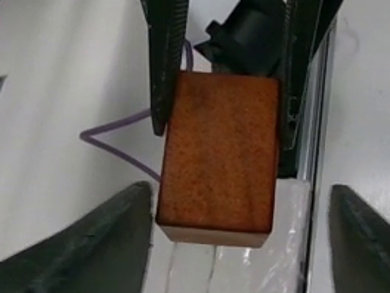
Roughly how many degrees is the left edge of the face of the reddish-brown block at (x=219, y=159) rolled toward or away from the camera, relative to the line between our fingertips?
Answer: toward by 5 degrees
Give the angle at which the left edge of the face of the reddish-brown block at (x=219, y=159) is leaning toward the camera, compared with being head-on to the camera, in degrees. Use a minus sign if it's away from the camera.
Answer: 0
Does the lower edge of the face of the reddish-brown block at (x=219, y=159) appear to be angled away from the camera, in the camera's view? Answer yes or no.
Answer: no
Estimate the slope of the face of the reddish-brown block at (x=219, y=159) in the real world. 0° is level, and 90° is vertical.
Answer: 32 degrees
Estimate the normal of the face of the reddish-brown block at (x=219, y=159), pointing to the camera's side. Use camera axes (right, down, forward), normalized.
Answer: [-0.04, -0.21, -0.98]
